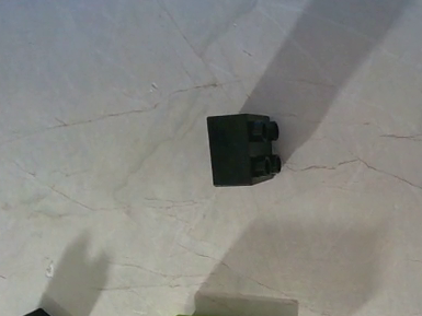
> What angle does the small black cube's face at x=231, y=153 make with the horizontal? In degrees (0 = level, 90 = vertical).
1°
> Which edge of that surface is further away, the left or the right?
left
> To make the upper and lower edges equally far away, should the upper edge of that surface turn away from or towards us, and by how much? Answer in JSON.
{"turn": "away", "degrees": 2}
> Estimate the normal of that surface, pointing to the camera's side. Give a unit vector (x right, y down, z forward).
[-0.44, 0.05, -0.90]
